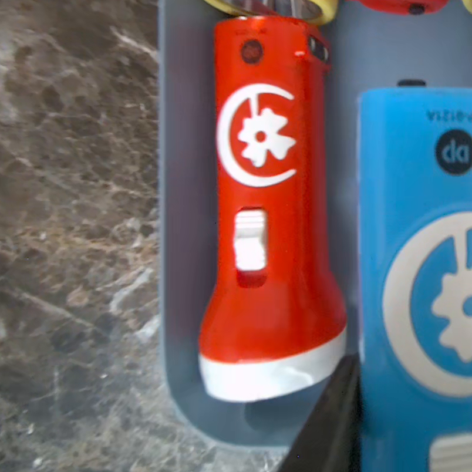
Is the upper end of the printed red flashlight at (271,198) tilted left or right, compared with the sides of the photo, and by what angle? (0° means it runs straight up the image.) 1 deg left
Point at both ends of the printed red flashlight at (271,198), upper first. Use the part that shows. (268,15) and (275,396)
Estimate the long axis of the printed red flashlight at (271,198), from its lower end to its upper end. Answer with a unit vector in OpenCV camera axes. (-0.05, -1.00, -0.08)
